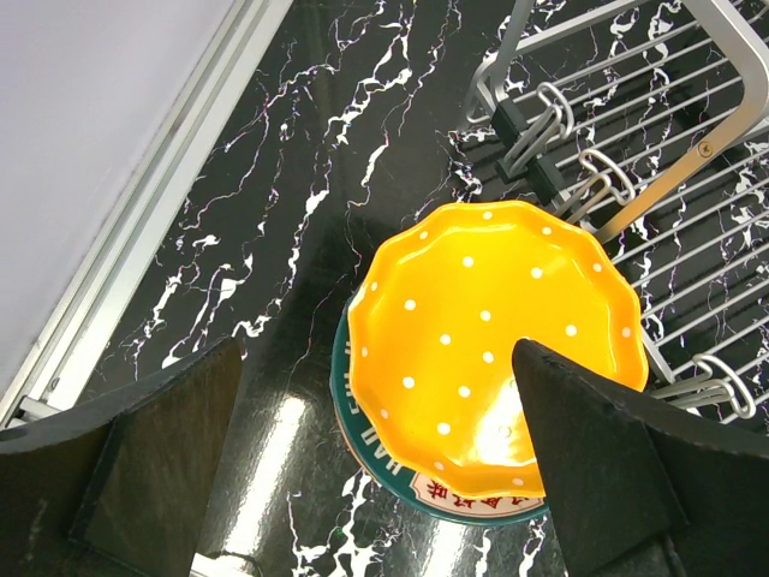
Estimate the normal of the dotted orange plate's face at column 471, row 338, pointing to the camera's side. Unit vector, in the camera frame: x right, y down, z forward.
(-0.03, -0.18, -0.98)
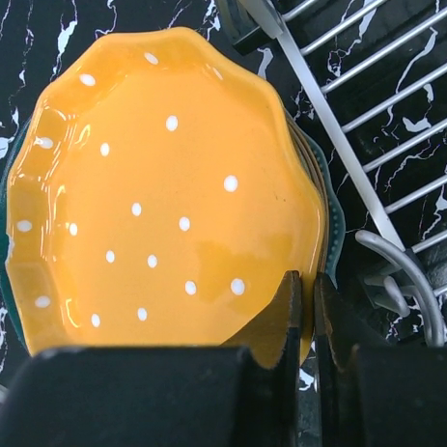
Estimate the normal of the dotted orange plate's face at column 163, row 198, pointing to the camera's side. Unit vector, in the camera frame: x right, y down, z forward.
(-0.59, 0.07, -0.81)
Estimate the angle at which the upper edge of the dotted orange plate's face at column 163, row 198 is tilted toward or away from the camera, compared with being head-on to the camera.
2 deg toward
